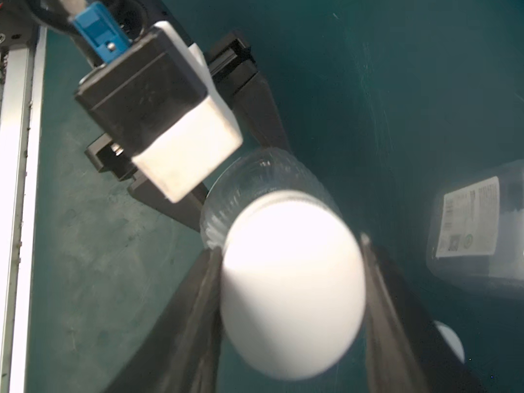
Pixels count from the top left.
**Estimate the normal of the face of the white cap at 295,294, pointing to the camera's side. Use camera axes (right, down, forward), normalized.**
x=0.00, y=0.24, z=-0.97

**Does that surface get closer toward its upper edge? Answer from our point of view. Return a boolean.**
true

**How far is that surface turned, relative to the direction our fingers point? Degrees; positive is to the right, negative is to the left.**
4

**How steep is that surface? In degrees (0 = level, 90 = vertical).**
24°

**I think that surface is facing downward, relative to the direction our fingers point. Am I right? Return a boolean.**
false

